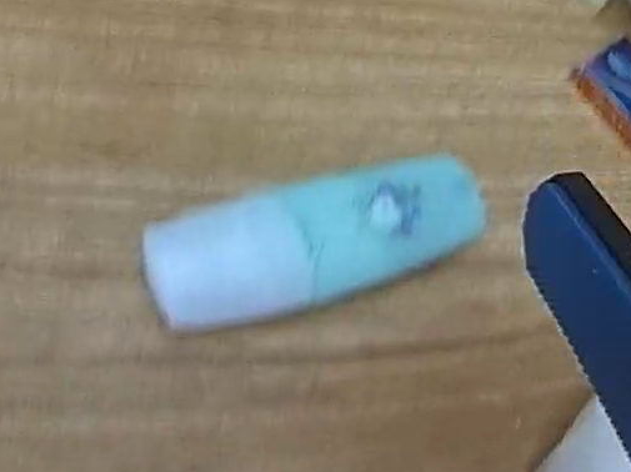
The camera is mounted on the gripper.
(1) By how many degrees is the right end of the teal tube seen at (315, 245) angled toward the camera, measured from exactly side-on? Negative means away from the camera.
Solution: -23
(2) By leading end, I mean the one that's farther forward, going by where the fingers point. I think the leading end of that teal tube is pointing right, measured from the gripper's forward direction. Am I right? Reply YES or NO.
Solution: YES
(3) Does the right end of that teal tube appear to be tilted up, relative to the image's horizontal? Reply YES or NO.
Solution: YES
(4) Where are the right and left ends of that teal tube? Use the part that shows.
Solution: (481, 193) and (146, 287)
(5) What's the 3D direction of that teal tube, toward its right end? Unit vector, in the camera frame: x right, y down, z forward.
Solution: x=0.89, y=-0.24, z=0.38
